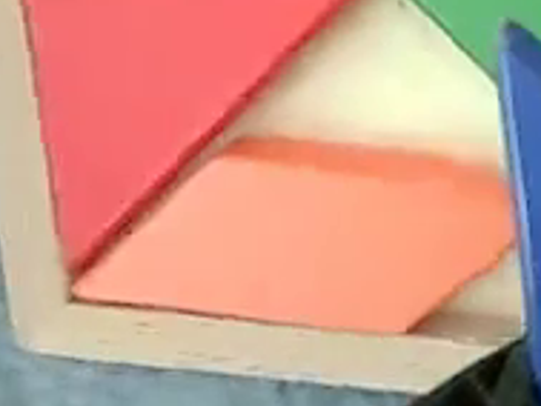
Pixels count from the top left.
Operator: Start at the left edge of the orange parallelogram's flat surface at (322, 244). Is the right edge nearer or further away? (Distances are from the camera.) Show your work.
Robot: Normal (right, down, forward): [-0.42, 0.37, -0.83]
Result: Nearer.
